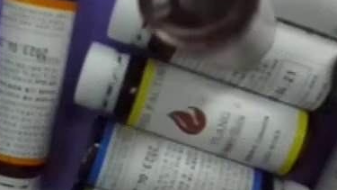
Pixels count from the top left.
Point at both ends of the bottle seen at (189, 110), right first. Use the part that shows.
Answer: (302, 150) and (81, 70)
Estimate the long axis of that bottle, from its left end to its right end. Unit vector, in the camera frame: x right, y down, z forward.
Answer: x=0.94, y=0.34, z=0.04
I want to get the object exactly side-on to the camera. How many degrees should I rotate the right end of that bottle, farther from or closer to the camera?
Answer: turn it closer to the camera by 4°
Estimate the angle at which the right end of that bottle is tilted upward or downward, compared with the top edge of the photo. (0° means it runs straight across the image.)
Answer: down by 20°
